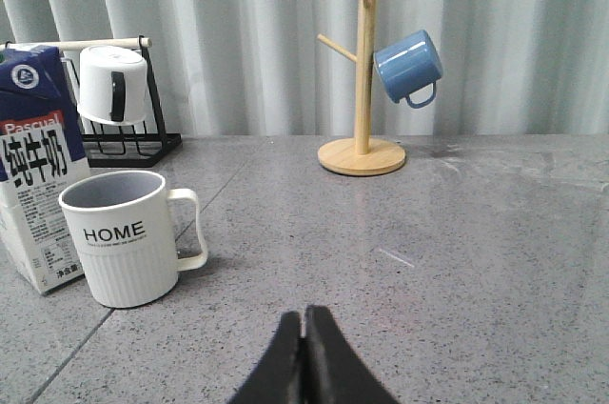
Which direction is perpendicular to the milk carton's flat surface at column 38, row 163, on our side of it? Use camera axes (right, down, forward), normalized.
x=0.76, y=0.26, z=-0.60
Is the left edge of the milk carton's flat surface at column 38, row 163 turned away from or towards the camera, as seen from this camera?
Towards
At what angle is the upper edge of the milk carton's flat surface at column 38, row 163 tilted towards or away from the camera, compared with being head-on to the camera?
Towards by 13°
